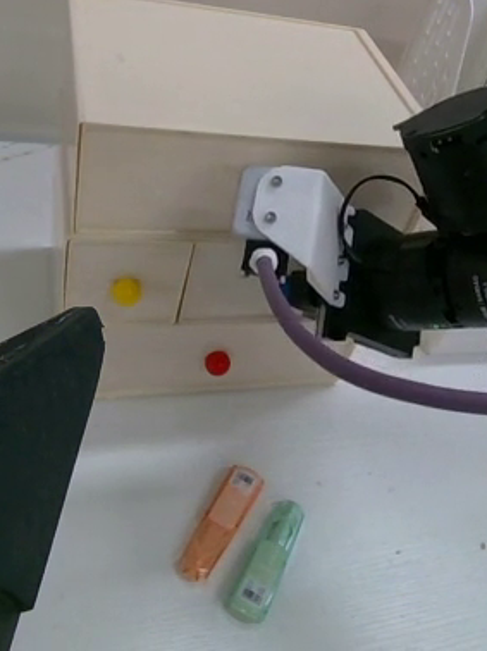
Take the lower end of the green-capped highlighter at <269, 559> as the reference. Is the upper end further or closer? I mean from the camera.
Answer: further
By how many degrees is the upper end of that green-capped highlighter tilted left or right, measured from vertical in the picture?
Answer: 22 degrees right
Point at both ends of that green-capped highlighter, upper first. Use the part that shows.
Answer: <292, 501> and <244, 621>
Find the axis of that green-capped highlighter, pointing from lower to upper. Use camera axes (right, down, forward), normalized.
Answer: [0.38, -0.58, 0.73]
